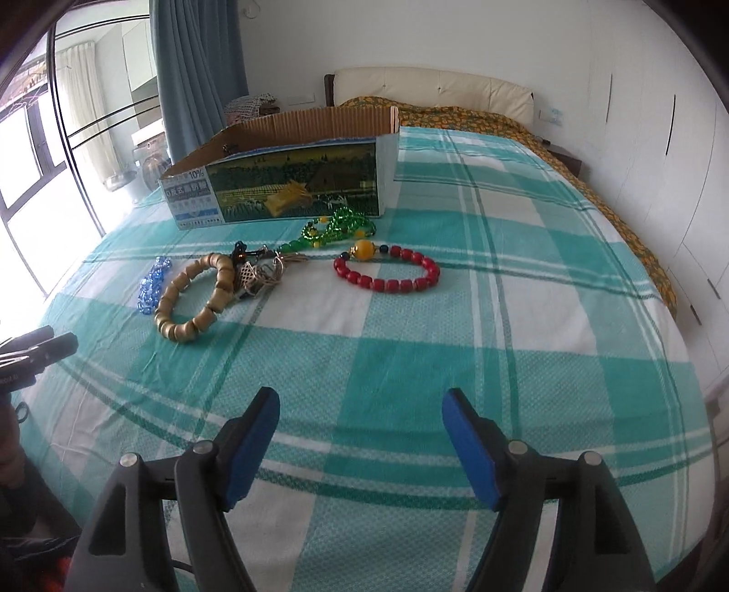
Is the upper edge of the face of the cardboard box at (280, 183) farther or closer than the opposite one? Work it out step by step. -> Normal (right, down, forward): [-0.12, 0.72, -0.68]
Result: closer
